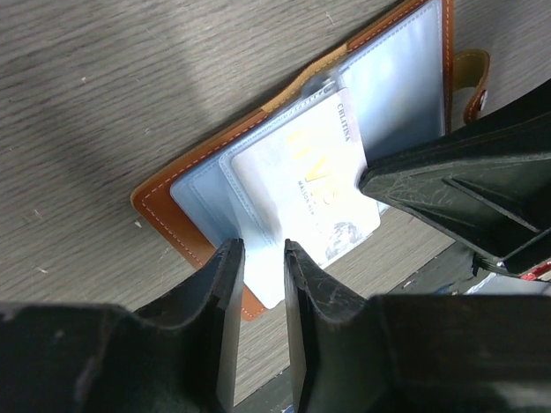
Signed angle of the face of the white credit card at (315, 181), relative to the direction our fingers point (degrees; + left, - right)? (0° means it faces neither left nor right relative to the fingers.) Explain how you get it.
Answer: Normal (right, down, forward): (0.45, 0.48, -0.76)
Fingers: (-0.02, -0.77, 0.63)
Result: -26
